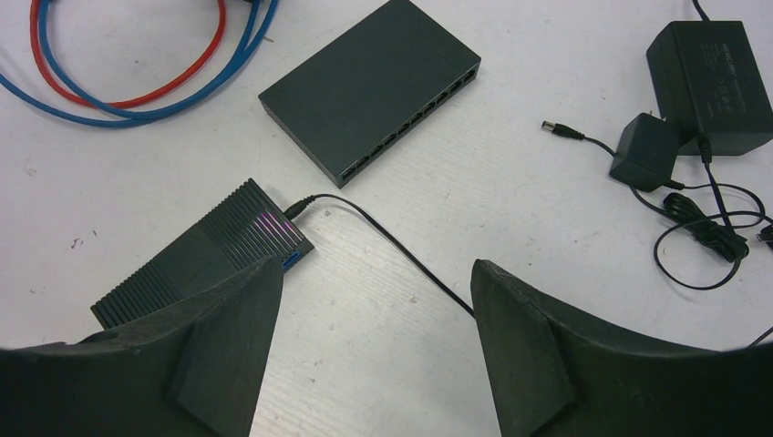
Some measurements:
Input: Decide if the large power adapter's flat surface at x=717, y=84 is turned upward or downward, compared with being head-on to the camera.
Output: Up.
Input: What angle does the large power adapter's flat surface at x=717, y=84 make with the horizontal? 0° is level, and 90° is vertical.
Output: 1°.
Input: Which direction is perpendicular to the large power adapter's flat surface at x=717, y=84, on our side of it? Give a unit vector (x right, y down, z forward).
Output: x=-0.03, y=-0.32, z=-0.95
